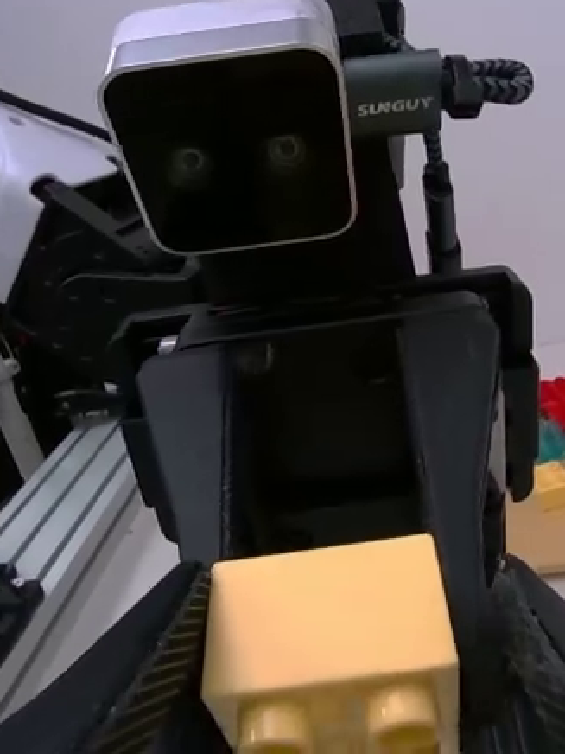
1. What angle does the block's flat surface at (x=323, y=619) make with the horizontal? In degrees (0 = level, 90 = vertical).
23°.
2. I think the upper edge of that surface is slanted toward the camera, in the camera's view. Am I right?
Nope.
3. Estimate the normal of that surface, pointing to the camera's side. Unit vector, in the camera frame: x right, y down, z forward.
(-0.12, -0.70, -0.71)
